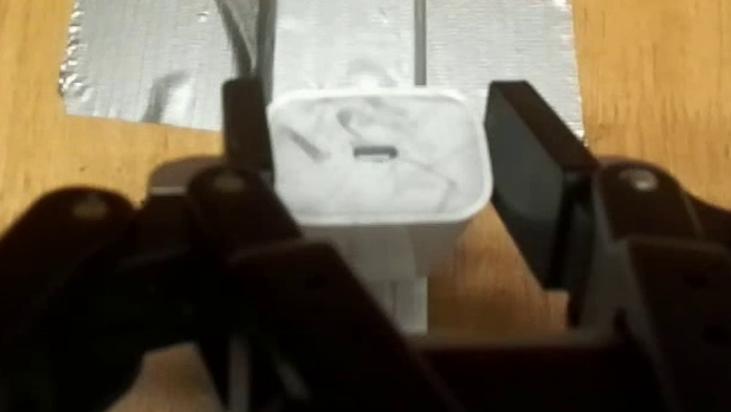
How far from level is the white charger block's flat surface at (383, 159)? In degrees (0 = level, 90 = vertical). 9 deg.
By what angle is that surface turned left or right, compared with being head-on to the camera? Right by 5 deg.
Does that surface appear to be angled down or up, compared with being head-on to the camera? Up.
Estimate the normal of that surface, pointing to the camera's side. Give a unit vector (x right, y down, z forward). x=0.06, y=-0.33, z=-0.94
